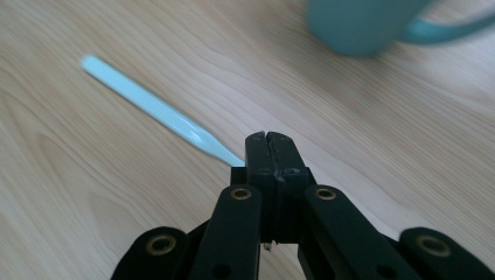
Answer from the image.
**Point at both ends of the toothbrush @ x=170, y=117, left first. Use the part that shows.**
x=83, y=57 and x=243, y=167

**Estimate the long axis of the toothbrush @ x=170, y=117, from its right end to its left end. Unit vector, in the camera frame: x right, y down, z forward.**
x=-0.82, y=-0.54, z=0.16

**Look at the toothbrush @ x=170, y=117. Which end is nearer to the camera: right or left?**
right

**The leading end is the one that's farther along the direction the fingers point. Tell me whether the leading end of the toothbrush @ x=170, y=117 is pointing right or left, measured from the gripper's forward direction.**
left

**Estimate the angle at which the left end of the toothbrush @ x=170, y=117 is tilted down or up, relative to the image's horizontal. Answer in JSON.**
{"direction": "up", "degrees": 34}

